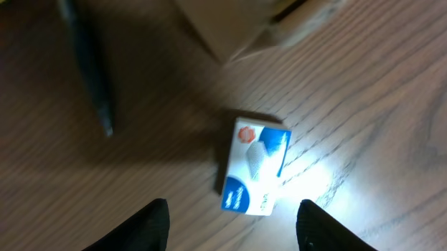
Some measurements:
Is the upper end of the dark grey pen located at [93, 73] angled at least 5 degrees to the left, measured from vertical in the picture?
Yes.
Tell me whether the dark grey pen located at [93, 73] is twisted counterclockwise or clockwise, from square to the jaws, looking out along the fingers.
Counterclockwise.
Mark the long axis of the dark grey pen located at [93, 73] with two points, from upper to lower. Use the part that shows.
[70, 0] and [112, 135]
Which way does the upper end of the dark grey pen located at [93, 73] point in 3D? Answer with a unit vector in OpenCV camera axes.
[-0.20, -0.96, -0.20]
